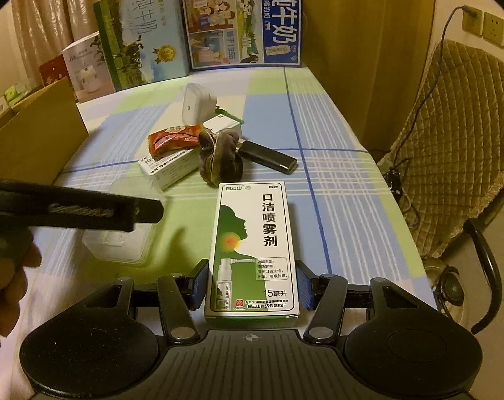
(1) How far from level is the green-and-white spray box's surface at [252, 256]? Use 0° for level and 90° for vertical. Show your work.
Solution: Normal (right, down, forward): [-0.04, -0.71, -0.71]
Up: [-0.04, -0.67, -0.75]
Result: 3 degrees
